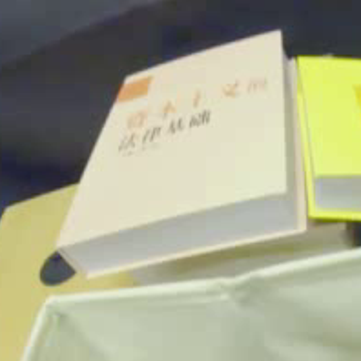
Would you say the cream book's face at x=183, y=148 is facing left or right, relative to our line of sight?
Left
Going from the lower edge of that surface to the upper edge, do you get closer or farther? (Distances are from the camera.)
Farther
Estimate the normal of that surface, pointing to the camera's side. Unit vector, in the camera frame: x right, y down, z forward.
[-0.44, -0.74, -0.51]
